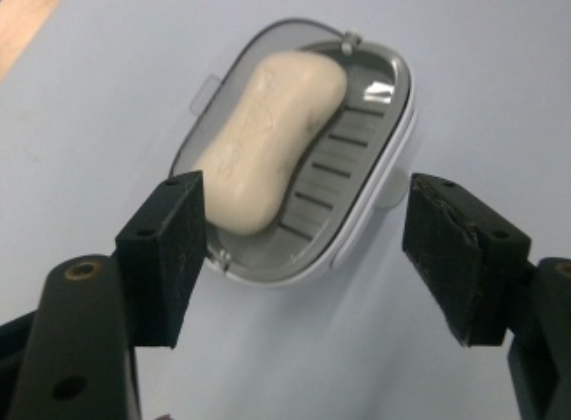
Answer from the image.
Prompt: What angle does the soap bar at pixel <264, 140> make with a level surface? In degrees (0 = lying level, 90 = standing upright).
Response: 2°

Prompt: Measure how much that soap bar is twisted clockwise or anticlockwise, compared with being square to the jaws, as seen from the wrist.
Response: 32° clockwise

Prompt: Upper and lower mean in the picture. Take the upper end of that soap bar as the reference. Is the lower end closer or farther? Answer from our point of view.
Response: closer

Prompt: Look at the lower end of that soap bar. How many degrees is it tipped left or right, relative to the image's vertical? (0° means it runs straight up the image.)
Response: 31° left

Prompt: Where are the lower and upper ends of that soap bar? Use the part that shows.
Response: <214, 224> and <318, 50>

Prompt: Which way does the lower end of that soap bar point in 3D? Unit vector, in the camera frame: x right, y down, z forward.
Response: (-0.50, 0.86, -0.10)

